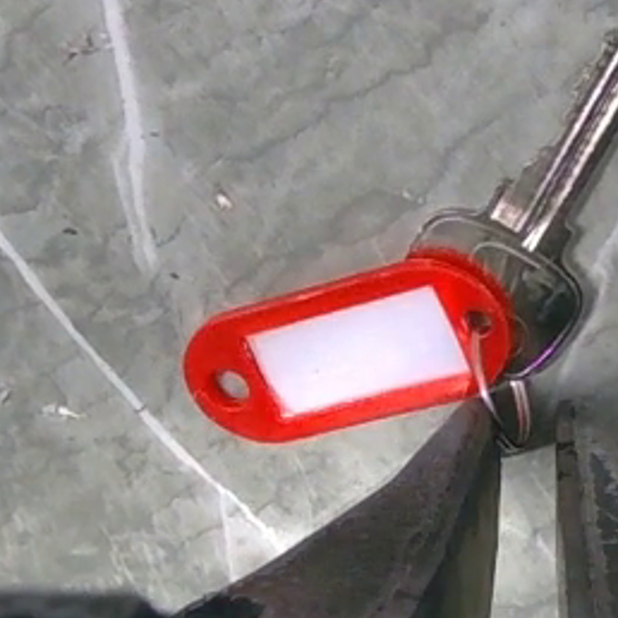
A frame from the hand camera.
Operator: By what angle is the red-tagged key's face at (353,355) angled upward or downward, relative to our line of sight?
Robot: 29 degrees downward
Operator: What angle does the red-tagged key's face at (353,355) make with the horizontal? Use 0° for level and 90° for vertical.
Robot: 3 degrees
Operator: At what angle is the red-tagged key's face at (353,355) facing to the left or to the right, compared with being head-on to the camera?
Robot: 19 degrees to the left
